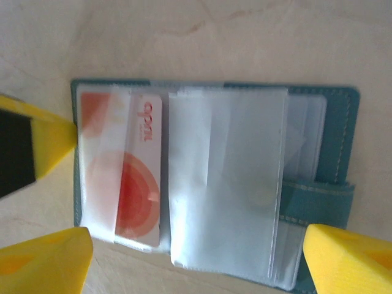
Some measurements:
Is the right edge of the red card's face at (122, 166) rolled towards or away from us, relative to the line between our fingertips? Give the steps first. Normal (right, down, forward): [-0.35, 0.15, -0.93]
Line between the fingertips: [1.00, -0.01, 0.00]
Result: towards us
